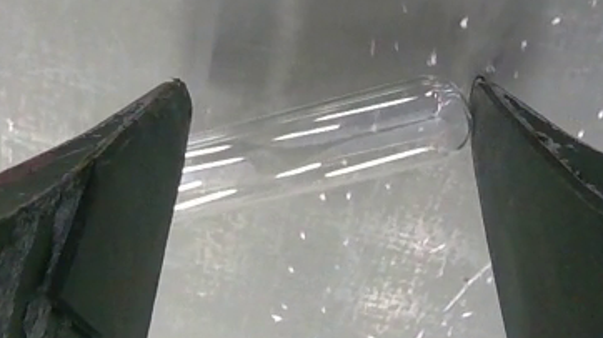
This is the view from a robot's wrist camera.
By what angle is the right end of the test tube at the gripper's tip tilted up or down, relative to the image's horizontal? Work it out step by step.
Ends: right (469, 112); left (170, 184)
Result: up by 13 degrees

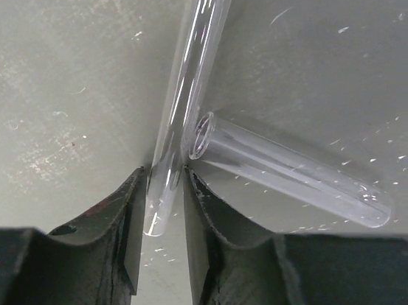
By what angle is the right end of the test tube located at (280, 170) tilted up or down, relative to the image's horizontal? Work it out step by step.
Ends: right (390, 216); left (193, 133)
Result: down by 23 degrees

